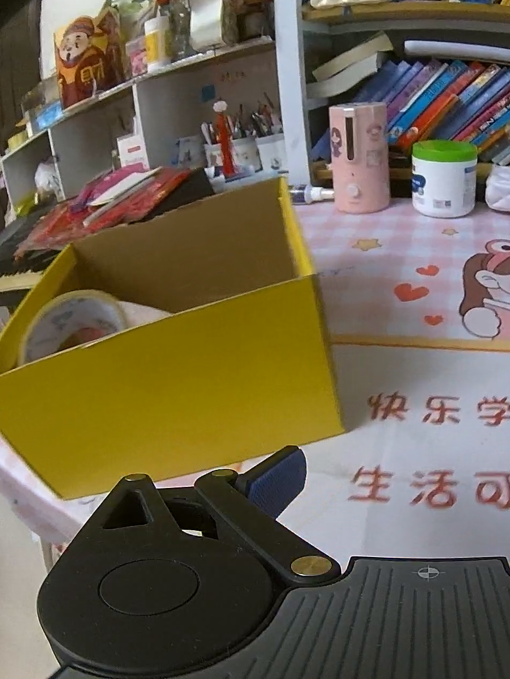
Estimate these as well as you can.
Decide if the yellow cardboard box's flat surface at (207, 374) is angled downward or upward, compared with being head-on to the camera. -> Down.
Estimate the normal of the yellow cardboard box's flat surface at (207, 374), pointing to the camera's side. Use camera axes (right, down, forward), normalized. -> x=0.06, y=0.59, z=-0.81
